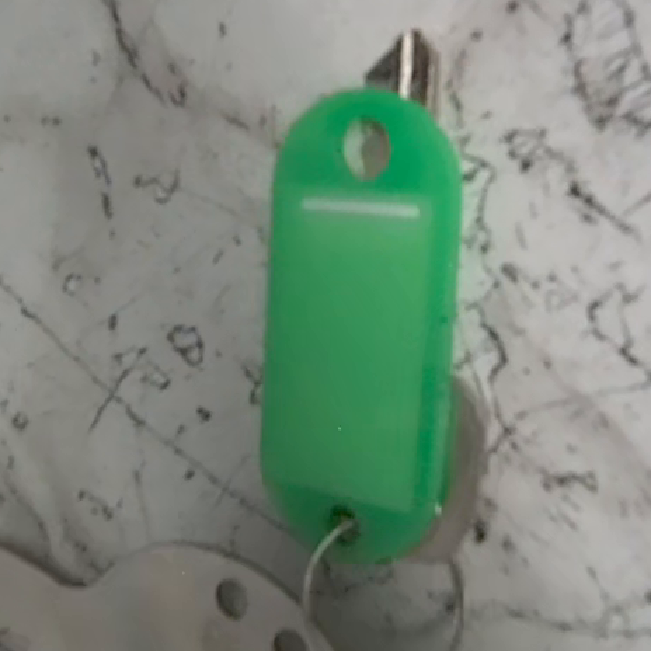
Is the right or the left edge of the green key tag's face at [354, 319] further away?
the left edge
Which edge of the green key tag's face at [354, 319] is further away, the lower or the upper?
the lower edge
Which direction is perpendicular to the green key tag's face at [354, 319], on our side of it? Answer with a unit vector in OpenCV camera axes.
[-0.40, 0.14, -0.91]
